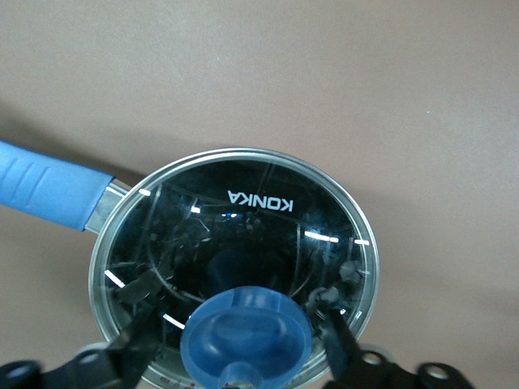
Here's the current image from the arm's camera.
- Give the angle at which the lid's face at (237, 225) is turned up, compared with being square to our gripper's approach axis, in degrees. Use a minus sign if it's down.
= -5
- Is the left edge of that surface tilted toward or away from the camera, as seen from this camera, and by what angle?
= Toward by 1 deg.
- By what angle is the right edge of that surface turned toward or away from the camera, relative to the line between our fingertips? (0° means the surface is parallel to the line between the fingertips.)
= Away by 5 deg.
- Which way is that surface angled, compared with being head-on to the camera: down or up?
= Down.
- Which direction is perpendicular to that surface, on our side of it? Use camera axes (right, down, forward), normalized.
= (0.08, 0.16, -0.98)
